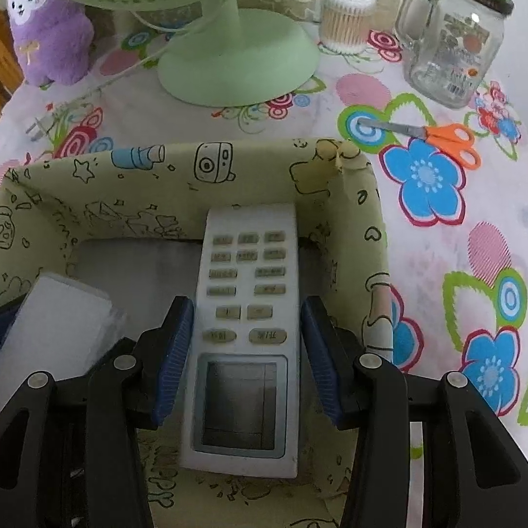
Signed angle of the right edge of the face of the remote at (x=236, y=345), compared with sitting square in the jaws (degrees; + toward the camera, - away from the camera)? 12
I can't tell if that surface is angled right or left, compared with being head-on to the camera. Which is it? left
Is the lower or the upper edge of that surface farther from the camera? the upper edge
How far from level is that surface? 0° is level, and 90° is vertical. 12 degrees
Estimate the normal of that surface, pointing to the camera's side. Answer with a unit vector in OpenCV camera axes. (-0.15, -0.42, -0.90)
